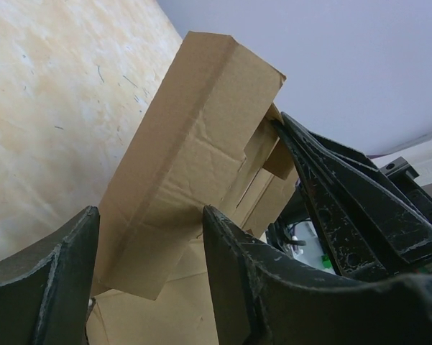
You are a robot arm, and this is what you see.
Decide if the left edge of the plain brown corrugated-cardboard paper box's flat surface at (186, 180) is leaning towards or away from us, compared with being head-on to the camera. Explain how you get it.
Normal (right, down, forward): [0.50, 0.31, -0.81]
Result: Towards
